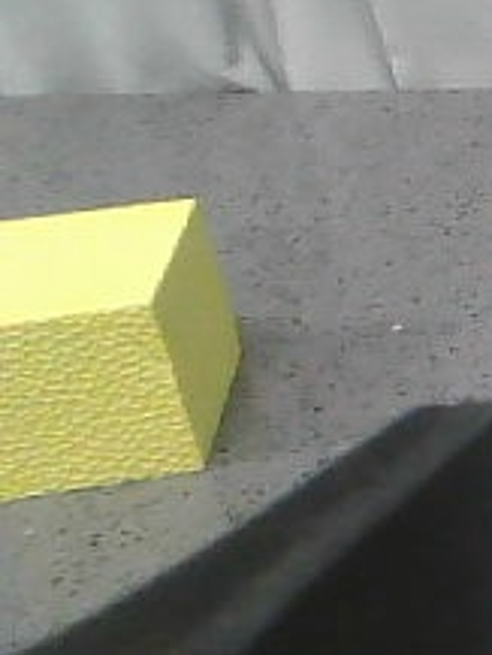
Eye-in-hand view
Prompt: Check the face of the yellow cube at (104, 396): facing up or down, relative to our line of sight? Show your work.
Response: Normal (right, down, forward): [-0.10, 0.55, -0.83]
Result: down

